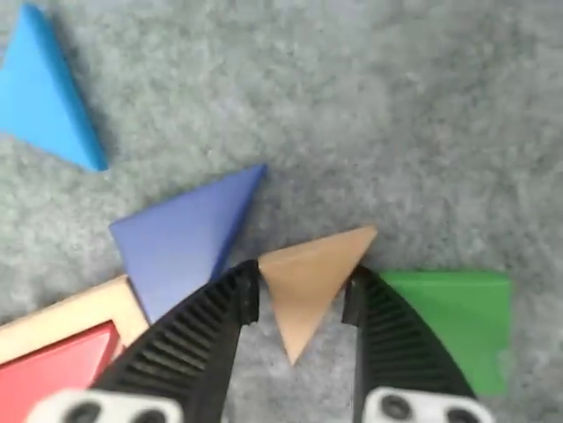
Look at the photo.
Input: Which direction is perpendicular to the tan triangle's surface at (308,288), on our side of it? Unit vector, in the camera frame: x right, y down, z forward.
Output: [-0.01, 0.23, -0.97]
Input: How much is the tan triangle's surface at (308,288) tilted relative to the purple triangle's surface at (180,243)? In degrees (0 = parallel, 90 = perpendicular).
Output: 4 degrees.
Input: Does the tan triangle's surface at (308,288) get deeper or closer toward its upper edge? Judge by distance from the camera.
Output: Closer.
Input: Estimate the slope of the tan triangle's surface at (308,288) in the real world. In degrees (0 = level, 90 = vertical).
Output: 5 degrees.
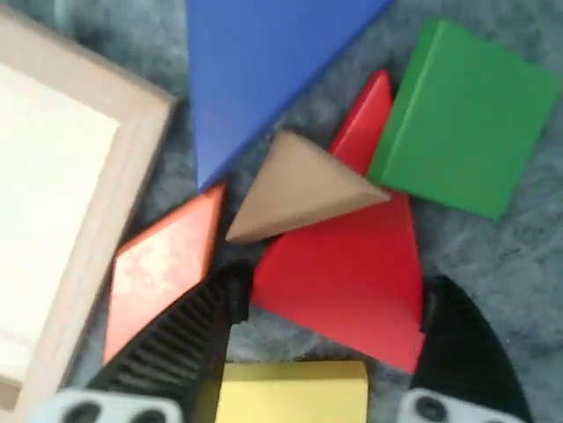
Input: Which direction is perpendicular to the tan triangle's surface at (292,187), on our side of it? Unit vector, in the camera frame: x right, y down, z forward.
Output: [-0.73, -0.12, -0.67]
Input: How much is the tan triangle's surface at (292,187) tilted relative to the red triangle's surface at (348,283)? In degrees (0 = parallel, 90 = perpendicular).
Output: 55 degrees.
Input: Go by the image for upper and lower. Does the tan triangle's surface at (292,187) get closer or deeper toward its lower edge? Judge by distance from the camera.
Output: Closer.
